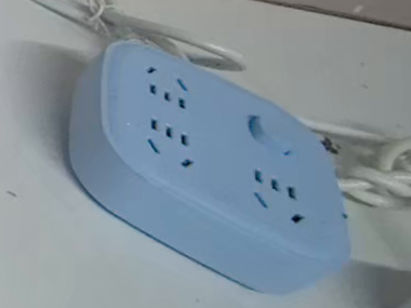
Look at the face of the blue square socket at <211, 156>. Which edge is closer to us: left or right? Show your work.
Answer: Normal (right, down, forward): [0.59, -0.59, -0.55]
Result: left
